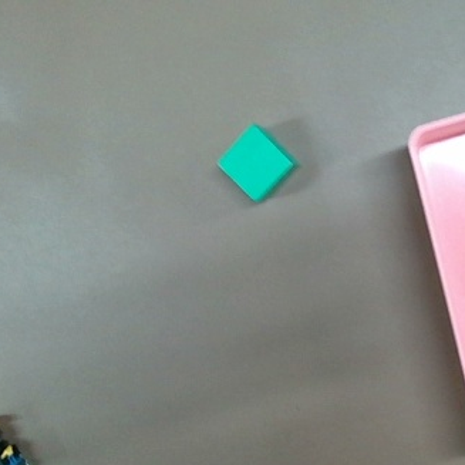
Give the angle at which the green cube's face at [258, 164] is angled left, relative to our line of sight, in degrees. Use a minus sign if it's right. 12
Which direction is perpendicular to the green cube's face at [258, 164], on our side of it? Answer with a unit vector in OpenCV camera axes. [-0.25, 0.14, -0.96]
